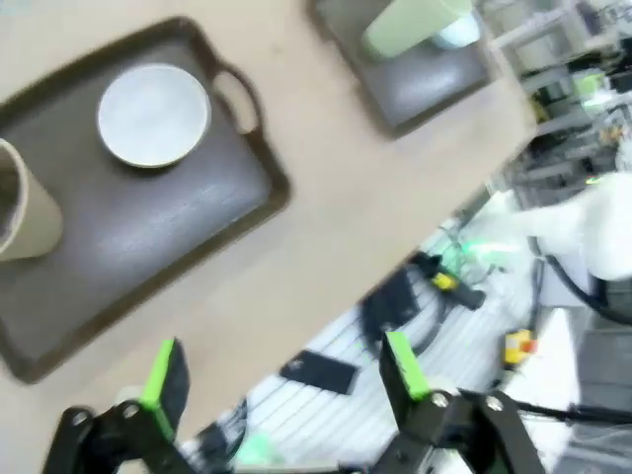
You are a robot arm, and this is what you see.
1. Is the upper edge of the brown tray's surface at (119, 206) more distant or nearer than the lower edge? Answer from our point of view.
more distant
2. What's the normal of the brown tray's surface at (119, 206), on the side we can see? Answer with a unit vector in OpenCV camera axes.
(0.46, -0.09, -0.88)
